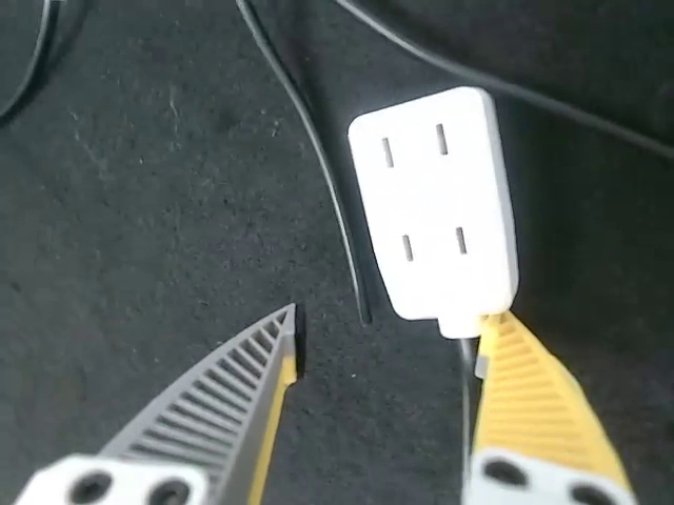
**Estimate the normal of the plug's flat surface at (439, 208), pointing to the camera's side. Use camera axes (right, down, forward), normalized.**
(-0.40, 0.23, -0.89)

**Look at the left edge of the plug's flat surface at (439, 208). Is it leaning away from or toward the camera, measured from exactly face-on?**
Away.

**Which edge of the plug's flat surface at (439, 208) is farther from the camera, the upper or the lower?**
Lower.

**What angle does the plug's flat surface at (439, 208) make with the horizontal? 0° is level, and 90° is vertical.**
4°.

